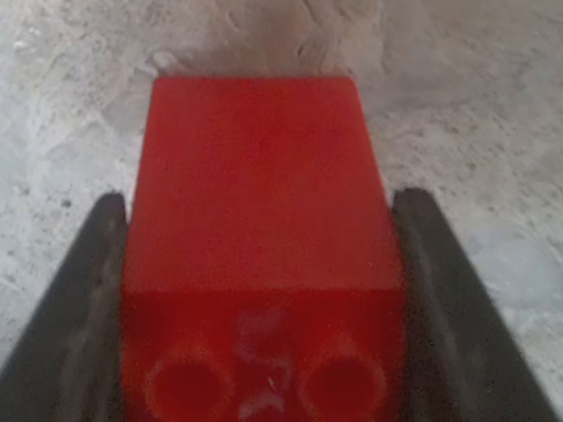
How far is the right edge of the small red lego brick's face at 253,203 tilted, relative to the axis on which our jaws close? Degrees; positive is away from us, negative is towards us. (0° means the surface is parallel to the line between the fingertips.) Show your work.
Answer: Normal (right, down, forward): (0.03, -0.80, -0.59)
Line between the fingertips: (1.00, 0.00, 0.02)
Result: 1
